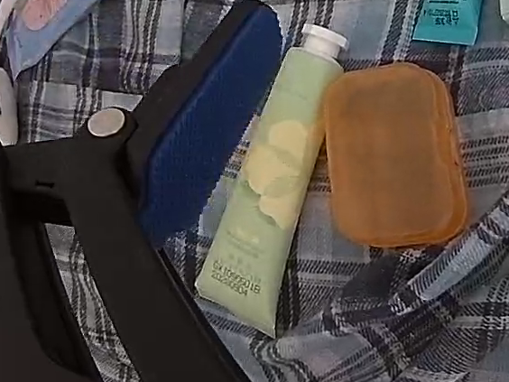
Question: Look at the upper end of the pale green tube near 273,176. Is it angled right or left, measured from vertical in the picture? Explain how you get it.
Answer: Ends: upper 322,26; lower 232,323
Result: right

